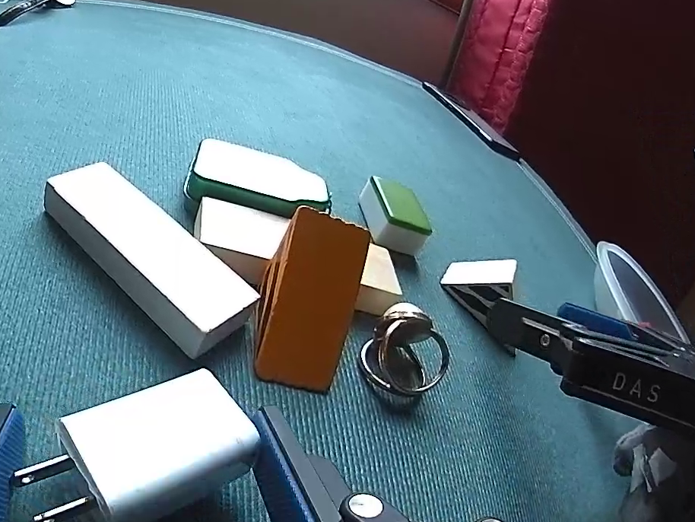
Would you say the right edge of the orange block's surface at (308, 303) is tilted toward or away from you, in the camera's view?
away from me

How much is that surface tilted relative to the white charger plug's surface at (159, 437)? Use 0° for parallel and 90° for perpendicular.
49 degrees

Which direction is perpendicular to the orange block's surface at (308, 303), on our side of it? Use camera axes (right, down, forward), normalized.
(0.43, -0.01, -0.90)

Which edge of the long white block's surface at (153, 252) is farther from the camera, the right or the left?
the right edge

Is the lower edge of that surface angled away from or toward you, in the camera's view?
toward me

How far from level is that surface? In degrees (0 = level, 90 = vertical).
1 degree

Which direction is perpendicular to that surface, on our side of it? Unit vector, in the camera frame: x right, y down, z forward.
(0.45, -0.70, -0.56)

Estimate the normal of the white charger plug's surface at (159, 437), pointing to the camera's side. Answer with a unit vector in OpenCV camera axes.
(0.38, -0.75, -0.54)

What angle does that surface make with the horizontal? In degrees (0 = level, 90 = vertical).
5 degrees

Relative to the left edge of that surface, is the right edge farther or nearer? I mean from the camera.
farther

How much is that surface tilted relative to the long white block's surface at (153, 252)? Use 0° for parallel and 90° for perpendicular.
6 degrees

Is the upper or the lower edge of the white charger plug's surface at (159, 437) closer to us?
the lower edge

